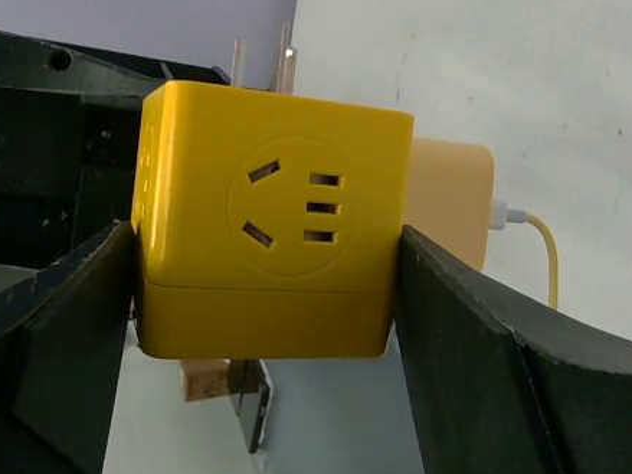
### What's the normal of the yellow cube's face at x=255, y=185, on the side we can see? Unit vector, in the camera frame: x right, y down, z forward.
[0.29, 0.17, -0.94]

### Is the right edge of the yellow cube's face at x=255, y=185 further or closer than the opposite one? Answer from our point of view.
further

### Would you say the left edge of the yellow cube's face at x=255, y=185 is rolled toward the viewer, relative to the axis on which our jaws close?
yes

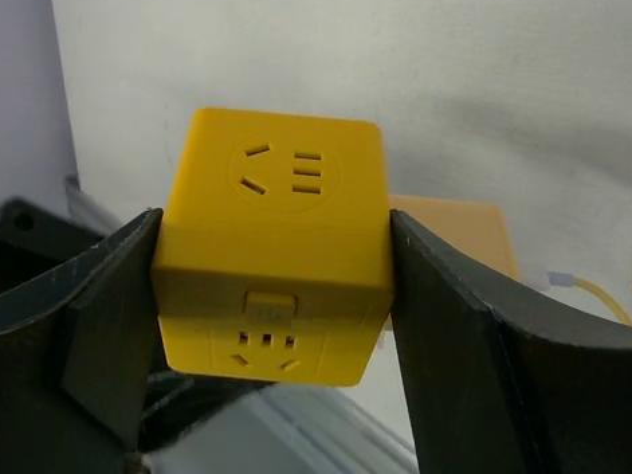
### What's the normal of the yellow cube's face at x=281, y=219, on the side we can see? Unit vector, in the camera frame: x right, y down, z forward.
[0.11, -0.54, -0.83]

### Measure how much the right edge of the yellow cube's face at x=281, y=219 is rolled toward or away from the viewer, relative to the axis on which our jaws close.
away from the viewer by 3°

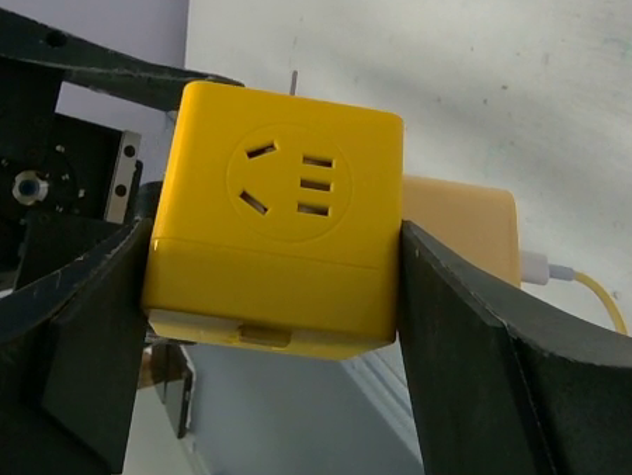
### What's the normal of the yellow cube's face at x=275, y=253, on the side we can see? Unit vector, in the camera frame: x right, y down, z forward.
[0.16, -0.26, -0.95]

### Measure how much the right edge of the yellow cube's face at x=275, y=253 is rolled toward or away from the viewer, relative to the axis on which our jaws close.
away from the viewer by 6°

